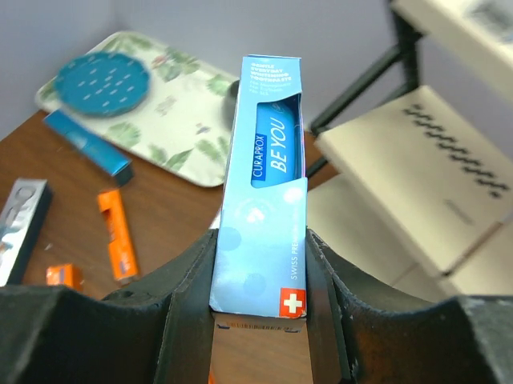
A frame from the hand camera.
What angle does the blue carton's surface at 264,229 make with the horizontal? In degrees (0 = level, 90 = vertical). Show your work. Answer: Normal (right, down, forward): x=0.02, y=-0.56, z=-0.83
Up: x=0.14, y=-0.48, z=-0.87
Result: 9 deg
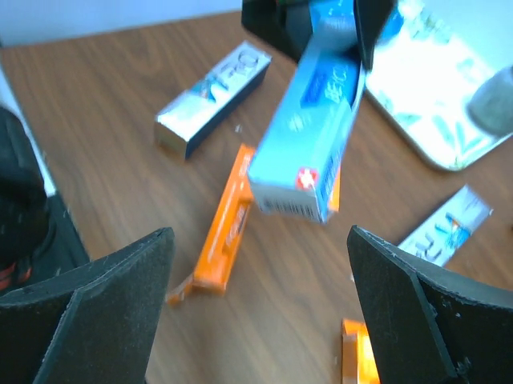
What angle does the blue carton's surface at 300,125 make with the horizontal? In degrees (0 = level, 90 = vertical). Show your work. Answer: Normal (right, down, forward): x=-0.15, y=-0.58, z=-0.80
Up: x=0.21, y=-0.46, z=-0.86
Result: 22 deg
